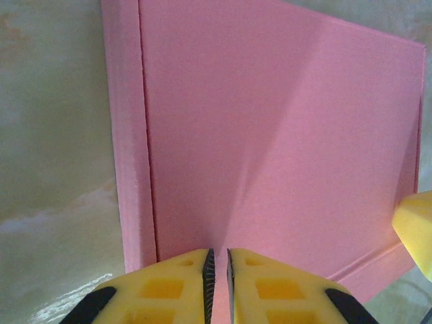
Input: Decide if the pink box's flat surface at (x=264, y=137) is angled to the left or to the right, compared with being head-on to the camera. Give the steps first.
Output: Normal (right, down, forward): [0.51, 0.09, -0.85]
Result: To the right.
